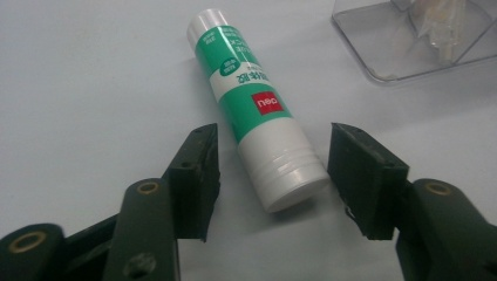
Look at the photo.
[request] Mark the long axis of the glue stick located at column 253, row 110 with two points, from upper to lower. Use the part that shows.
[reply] column 202, row 11 and column 301, row 201
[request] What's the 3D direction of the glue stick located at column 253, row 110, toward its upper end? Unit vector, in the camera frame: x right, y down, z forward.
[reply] (-0.39, -0.82, 0.42)
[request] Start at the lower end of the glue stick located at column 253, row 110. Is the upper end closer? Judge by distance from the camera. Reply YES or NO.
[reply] NO
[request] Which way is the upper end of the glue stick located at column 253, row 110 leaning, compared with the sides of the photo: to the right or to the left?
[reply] left
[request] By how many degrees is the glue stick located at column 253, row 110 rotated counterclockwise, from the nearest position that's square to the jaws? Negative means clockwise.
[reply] 31
